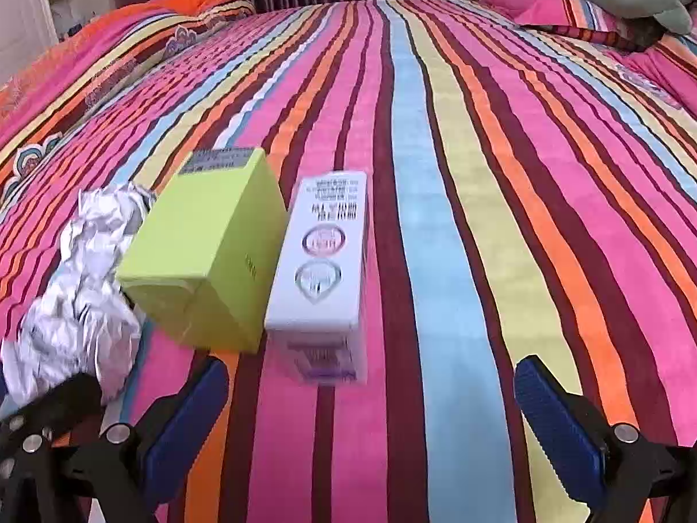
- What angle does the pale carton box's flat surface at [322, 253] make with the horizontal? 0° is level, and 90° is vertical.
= 1 deg
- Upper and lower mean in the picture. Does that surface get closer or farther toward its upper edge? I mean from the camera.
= farther
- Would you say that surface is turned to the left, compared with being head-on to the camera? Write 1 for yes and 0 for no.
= 1
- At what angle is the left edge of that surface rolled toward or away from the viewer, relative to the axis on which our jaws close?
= 3 deg away
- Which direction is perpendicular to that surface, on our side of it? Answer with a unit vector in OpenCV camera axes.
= [-0.10, -0.66, -0.75]
